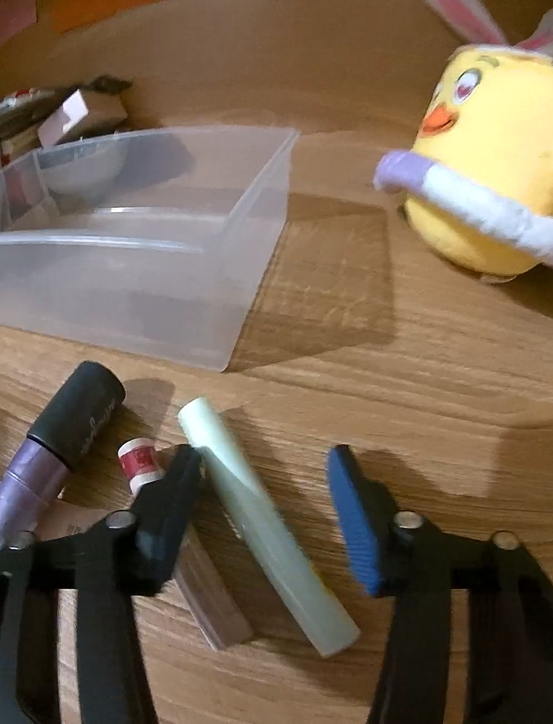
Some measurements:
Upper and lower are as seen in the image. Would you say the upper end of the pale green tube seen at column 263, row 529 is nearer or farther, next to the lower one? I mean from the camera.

Farther.

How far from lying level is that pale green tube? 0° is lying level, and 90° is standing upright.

2°.

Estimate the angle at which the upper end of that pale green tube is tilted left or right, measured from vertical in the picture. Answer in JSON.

{"direction": "left", "degrees": 32}

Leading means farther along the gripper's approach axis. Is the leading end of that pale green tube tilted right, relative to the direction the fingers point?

No.

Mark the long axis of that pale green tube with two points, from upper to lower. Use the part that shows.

column 190, row 402 and column 343, row 649

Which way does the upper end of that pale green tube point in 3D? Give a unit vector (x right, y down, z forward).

(-0.52, -0.69, 0.50)

